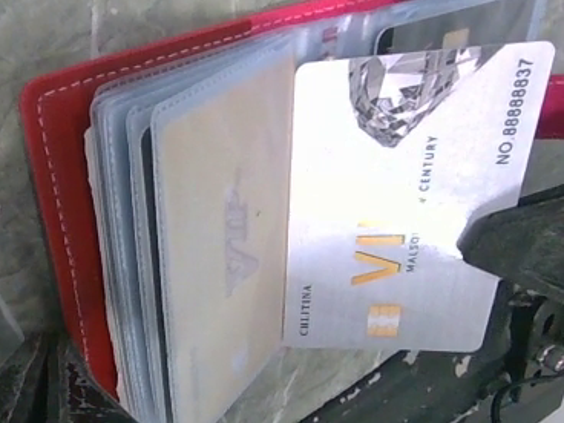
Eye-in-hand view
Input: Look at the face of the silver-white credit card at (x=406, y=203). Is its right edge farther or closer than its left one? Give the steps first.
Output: Normal (right, down, forward): x=0.10, y=0.40, z=-0.91
Result: farther
